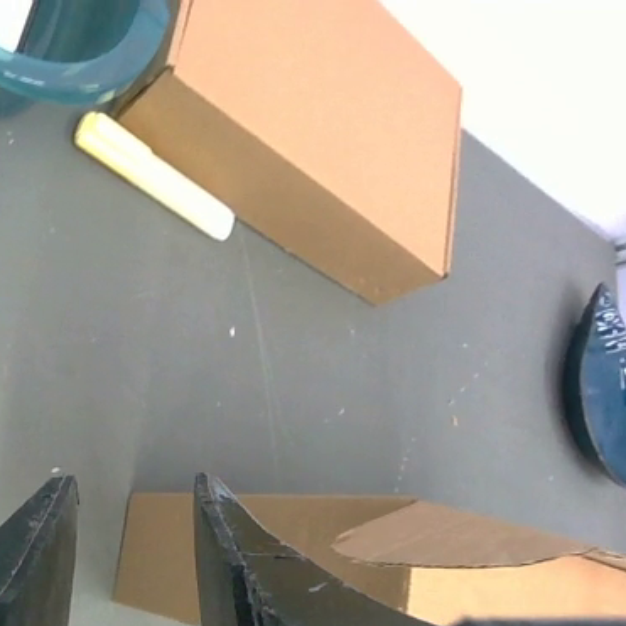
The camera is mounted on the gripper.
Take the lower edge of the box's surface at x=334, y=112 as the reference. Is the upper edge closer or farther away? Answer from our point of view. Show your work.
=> Normal (right, down, forward): (0.74, -0.23, -0.63)
Result: Farther away.
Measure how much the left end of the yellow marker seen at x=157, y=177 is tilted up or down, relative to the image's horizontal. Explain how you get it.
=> Ends: left x=80, y=121; right x=231, y=232
Result: 36° up.
